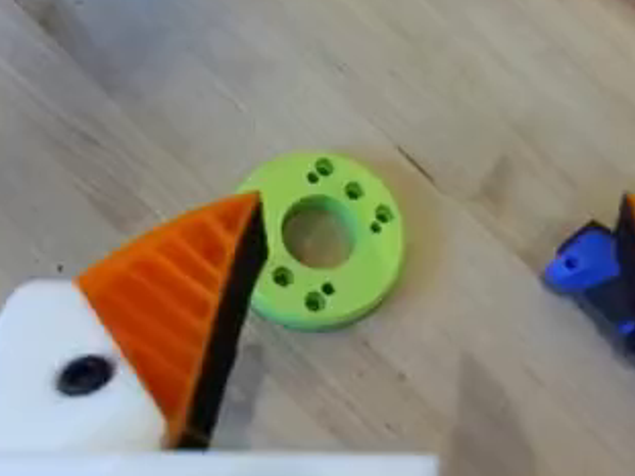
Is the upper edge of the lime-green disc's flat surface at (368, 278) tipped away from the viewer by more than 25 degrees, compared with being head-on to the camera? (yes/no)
no
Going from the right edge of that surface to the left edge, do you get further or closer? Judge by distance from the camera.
closer
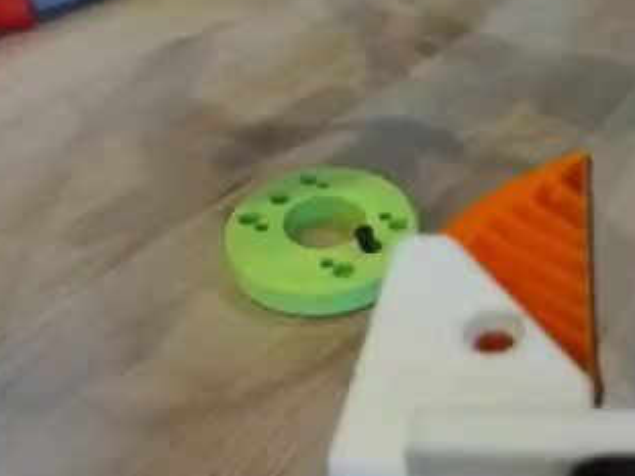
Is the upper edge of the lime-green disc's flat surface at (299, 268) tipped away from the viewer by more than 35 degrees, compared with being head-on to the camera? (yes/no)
yes
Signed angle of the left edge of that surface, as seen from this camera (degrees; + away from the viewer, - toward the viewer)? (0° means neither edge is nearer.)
7
